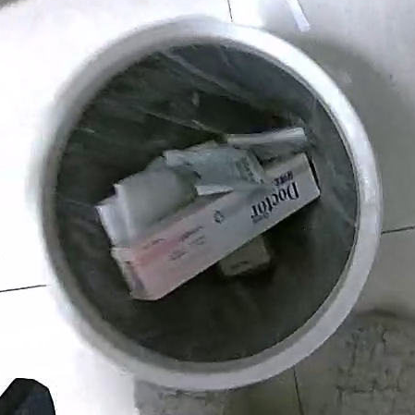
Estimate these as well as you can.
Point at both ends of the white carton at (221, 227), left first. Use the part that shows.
(126, 283) and (315, 171)

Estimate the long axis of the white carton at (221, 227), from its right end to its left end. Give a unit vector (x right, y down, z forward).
(-0.75, 0.42, -0.51)

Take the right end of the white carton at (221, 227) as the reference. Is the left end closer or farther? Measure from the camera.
Closer

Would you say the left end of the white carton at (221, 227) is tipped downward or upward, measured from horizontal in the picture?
Down

